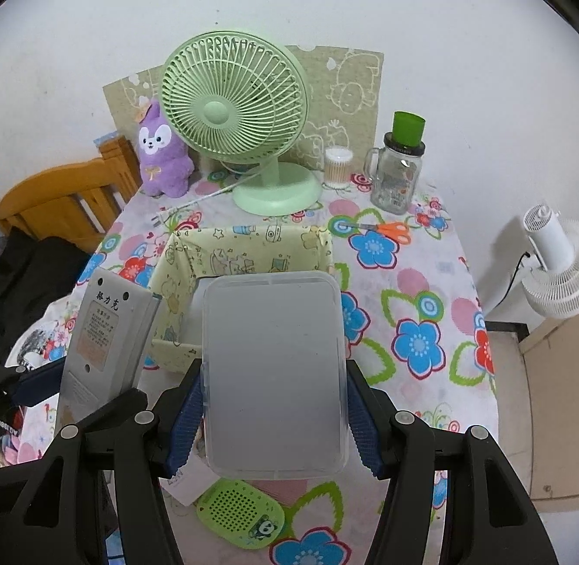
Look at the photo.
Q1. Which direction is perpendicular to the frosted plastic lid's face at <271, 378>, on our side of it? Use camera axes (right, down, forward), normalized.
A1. [-0.05, -0.30, -0.95]

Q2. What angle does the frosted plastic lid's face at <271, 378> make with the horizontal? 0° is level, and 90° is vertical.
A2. 19°

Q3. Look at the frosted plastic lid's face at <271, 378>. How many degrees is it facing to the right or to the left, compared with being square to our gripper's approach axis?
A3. 7° left

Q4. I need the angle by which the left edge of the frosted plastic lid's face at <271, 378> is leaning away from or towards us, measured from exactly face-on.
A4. 7° away

